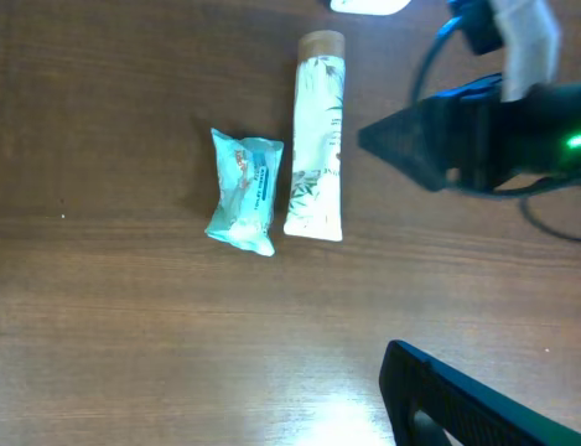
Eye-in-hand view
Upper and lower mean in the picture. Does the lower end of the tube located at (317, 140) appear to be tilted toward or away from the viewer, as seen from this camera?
toward
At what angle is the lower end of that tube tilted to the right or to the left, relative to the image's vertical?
left by 3 degrees
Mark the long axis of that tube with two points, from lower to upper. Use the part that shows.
(311, 239) and (323, 31)
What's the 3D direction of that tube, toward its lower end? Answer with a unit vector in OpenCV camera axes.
[-0.06, 0.99, -0.12]
